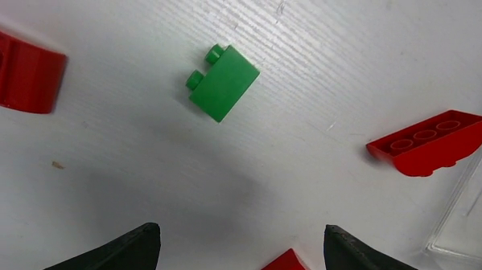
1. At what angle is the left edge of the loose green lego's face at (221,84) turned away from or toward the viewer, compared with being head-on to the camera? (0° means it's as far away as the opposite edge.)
2 degrees toward
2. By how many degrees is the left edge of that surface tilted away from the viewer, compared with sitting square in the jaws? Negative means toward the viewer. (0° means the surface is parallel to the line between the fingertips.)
-7
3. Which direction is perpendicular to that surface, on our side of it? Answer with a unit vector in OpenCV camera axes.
x=0.09, y=0.20, z=-0.98
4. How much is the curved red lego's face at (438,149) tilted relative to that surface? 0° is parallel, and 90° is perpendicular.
2 degrees
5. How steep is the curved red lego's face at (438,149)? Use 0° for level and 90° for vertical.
1 degree
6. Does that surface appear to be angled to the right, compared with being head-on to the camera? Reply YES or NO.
YES
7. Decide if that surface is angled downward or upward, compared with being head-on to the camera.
down
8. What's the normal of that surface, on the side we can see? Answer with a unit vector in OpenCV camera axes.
x=0.13, y=0.22, z=-0.97
